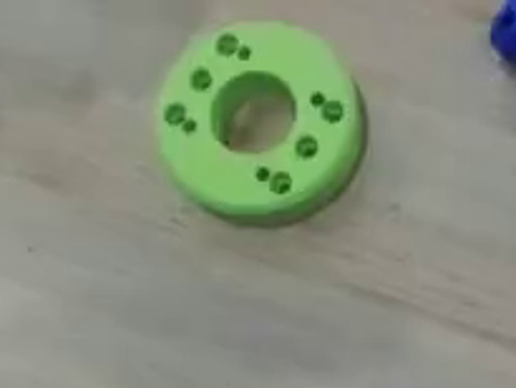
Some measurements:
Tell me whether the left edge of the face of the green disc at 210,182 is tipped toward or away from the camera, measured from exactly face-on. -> Away.
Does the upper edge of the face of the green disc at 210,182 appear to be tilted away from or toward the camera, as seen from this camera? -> Away.
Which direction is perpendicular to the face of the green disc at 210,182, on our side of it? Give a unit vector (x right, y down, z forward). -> [-0.27, -0.37, -0.89]
